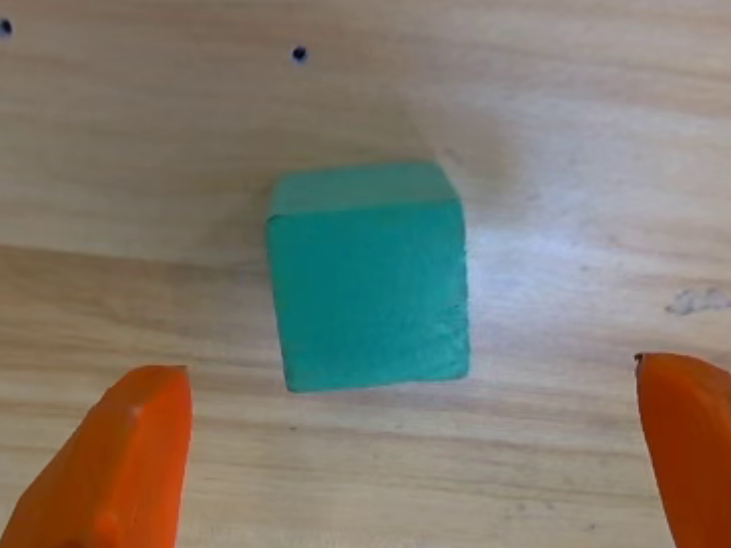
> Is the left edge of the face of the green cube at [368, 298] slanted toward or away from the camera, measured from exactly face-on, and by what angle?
3 degrees toward
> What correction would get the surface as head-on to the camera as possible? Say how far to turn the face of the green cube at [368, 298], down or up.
turn it 19 degrees up
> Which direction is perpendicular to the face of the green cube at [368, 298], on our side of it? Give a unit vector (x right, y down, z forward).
(0.04, 0.30, -0.95)
